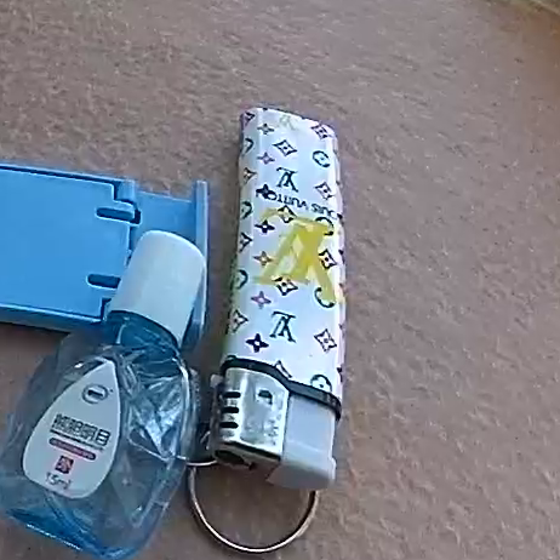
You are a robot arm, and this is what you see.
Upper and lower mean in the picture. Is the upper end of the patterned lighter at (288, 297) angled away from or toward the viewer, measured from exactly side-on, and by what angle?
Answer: 37° away
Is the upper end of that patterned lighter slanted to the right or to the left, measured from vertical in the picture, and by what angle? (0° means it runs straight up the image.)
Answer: 4° right
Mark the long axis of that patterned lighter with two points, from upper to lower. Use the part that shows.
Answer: (291, 110) and (266, 482)
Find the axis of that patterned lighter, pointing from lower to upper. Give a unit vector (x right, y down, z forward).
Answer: [0.09, -0.81, 0.58]
